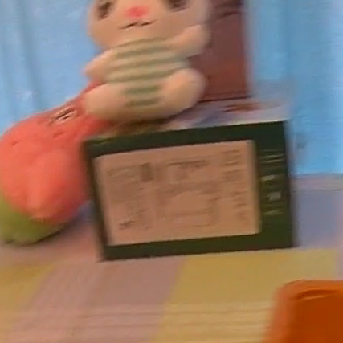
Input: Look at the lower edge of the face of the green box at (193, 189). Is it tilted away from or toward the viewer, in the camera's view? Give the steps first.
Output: Normal (right, down, forward): x=-0.24, y=0.26, z=-0.94
Result: away
